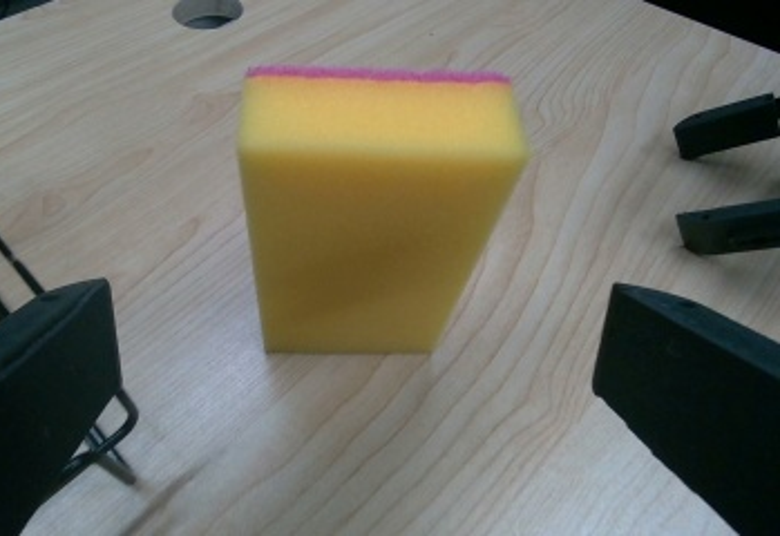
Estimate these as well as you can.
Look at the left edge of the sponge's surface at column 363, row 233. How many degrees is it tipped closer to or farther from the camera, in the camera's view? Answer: closer by 6 degrees
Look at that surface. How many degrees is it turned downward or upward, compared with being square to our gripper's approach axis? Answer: down by 37 degrees
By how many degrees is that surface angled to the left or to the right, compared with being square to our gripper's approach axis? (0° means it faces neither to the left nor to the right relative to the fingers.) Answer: 0 degrees
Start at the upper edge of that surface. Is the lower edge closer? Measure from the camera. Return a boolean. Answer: false
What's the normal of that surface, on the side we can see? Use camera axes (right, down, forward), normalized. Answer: (0.10, 0.82, -0.57)
